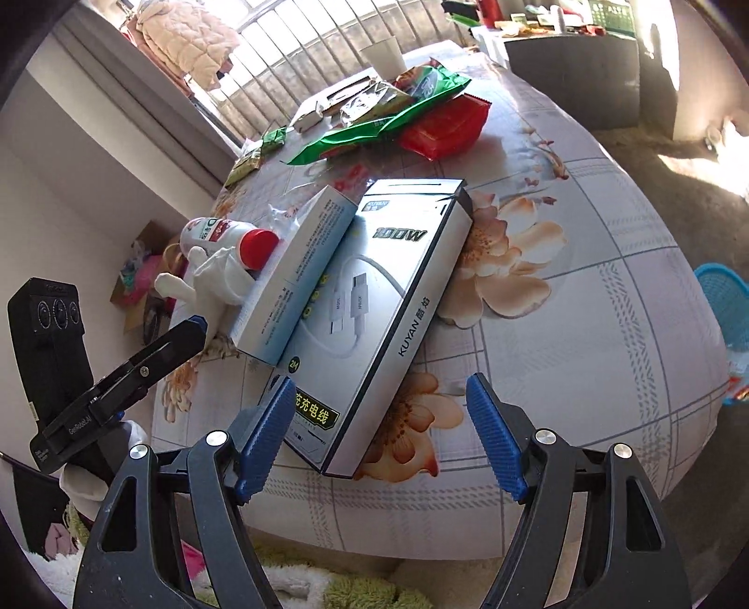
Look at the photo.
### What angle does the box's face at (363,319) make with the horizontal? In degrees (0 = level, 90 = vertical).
2 deg

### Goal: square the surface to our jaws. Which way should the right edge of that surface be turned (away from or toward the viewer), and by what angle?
Turn it away from the viewer by 28 deg

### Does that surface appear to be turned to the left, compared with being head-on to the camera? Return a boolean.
True

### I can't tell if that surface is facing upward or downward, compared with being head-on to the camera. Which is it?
Up

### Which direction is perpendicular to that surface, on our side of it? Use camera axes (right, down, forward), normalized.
x=-0.48, y=-0.45, z=-0.76

